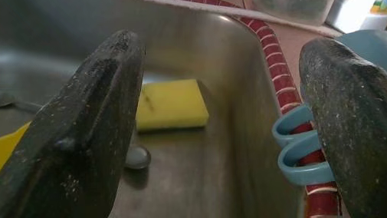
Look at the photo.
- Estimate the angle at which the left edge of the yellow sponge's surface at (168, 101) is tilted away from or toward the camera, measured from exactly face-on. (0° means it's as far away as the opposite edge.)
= Toward by 5°
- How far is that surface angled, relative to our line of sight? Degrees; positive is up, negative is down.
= 35
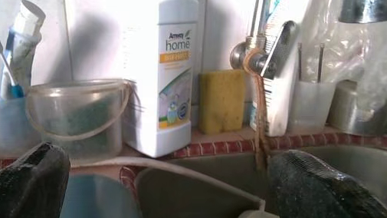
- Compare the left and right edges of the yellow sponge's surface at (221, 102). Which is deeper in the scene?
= Right
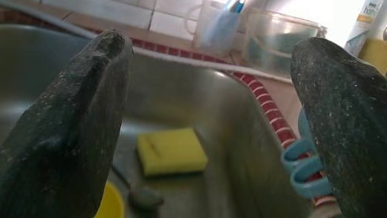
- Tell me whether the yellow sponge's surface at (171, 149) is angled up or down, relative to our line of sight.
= Up
